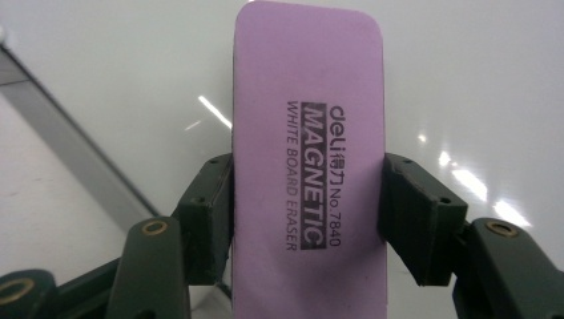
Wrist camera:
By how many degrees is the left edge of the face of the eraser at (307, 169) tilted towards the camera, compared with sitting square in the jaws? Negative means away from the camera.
6
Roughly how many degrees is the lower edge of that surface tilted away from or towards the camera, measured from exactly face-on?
0 degrees
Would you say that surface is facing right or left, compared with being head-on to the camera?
right
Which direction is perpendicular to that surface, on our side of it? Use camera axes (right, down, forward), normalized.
(0.12, -0.04, -0.99)
